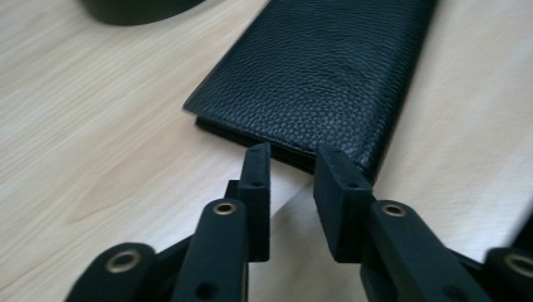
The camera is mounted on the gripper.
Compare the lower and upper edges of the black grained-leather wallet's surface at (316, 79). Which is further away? the upper edge
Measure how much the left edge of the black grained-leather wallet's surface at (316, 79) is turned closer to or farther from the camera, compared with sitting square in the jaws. farther from the camera by 8°
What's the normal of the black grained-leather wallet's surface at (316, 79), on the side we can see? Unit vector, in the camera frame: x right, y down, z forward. [-0.15, -0.50, -0.85]
